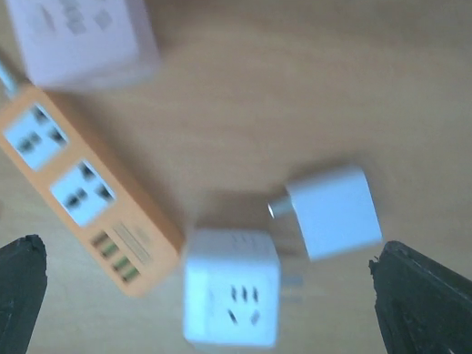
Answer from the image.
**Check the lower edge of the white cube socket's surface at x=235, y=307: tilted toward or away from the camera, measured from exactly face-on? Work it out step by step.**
Normal (right, down, forward): (0.06, 0.14, -0.99)
Result: away

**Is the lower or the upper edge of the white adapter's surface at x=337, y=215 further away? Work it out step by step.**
Normal (right, down, forward): (0.03, 0.15, -0.99)
Result: lower

